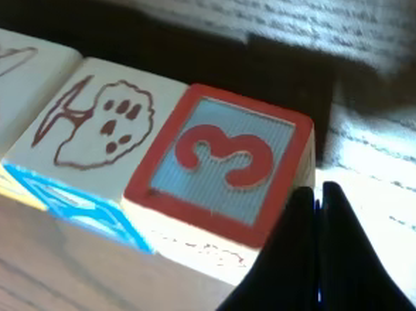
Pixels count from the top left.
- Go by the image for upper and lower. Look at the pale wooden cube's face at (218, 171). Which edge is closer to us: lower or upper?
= lower
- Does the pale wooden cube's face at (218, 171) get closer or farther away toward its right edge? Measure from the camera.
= closer
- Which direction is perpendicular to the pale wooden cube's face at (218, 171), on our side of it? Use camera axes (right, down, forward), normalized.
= x=-0.20, y=-0.45, z=-0.87
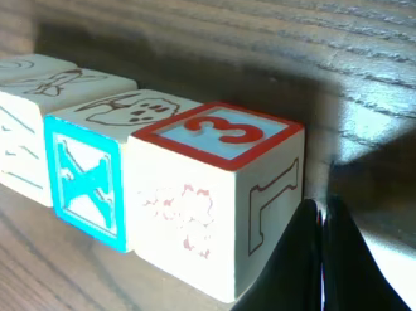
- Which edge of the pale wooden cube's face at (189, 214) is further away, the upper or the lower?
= lower
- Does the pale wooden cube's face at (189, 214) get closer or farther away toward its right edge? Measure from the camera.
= closer
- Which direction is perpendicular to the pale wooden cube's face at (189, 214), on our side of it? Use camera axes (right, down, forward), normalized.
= x=-0.64, y=0.34, z=-0.69
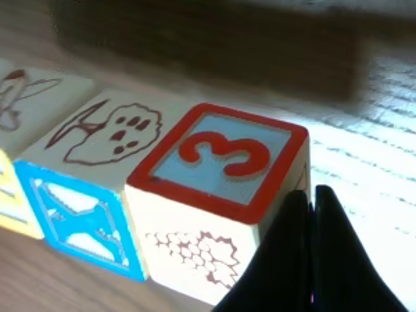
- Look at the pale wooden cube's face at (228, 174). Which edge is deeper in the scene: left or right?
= left
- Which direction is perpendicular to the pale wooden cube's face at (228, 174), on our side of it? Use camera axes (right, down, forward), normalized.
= x=-0.16, y=-0.72, z=-0.68
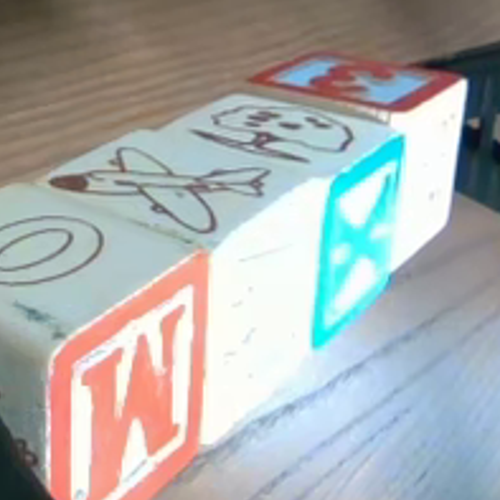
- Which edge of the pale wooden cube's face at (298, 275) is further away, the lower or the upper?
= lower
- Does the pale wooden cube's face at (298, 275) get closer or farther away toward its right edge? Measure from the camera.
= farther away
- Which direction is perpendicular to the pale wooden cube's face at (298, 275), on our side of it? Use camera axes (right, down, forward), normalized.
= x=0.86, y=0.27, z=-0.42
